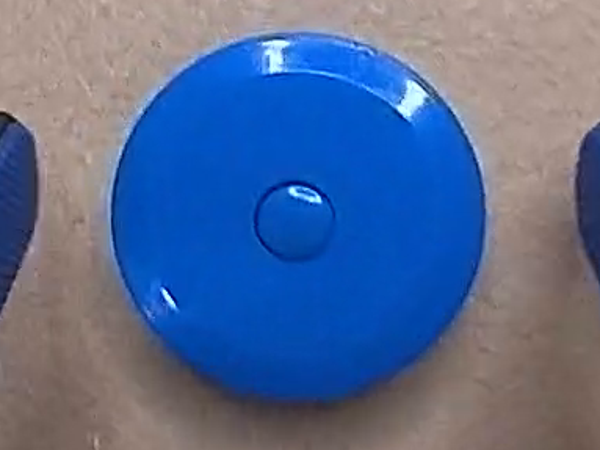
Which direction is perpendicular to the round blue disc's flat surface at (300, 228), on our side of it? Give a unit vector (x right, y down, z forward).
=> x=-0.08, y=0.14, z=-0.99
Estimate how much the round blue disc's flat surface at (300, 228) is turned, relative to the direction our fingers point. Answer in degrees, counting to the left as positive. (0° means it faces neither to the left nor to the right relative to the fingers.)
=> 5
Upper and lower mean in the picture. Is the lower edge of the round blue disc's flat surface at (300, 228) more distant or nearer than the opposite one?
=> more distant
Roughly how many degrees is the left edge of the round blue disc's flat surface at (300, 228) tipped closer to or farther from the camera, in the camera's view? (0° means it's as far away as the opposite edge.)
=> farther by 4 degrees
